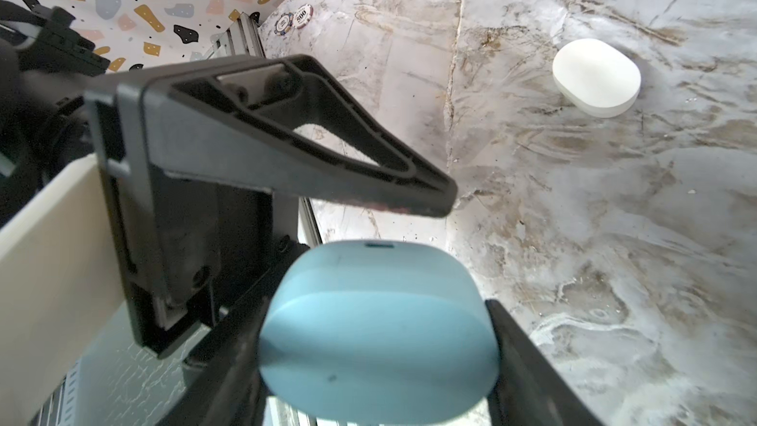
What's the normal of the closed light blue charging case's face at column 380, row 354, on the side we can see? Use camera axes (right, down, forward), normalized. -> (-0.02, 0.42, -0.91)
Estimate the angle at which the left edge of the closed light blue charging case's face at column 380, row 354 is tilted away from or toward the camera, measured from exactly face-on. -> 1 degree away.
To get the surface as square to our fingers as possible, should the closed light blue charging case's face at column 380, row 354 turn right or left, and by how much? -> Turn it 1 degree right.
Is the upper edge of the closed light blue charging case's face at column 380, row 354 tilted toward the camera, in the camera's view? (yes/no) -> Yes.
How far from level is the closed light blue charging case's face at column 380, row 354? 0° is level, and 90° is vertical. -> 45 degrees.
